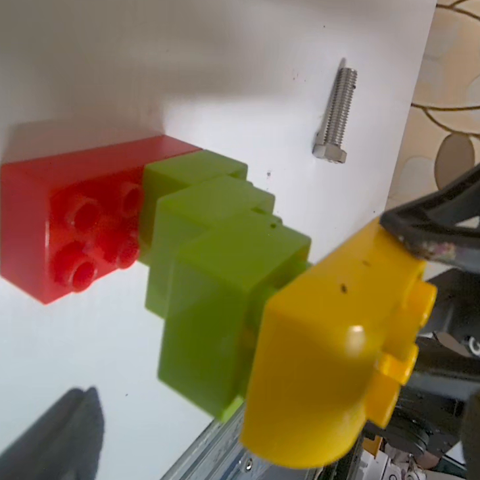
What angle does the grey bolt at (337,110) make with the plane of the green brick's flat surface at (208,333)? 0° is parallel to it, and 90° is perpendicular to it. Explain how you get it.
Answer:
Ends: upper (350,61); lower (324,159)
Axis, lower to upper (right, down, forward): [0.27, -0.95, -0.13]
Other normal: [-0.49, 0.22, -0.84]
Result: 14°
